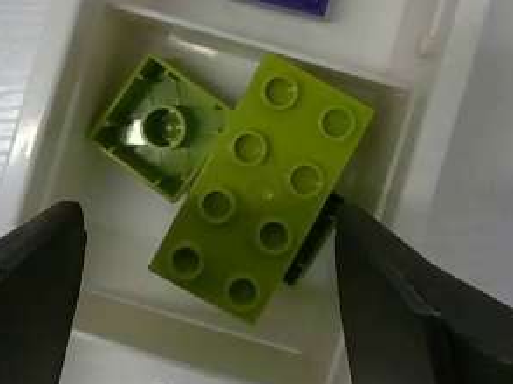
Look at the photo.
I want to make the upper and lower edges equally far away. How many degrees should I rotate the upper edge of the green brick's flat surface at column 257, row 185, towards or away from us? Turn it 5° away from us
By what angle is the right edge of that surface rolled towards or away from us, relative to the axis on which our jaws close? 1° away
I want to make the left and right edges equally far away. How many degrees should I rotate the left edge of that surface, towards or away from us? Turn it 2° away from us
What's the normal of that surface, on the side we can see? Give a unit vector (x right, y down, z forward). (0.04, 0.09, -0.99)
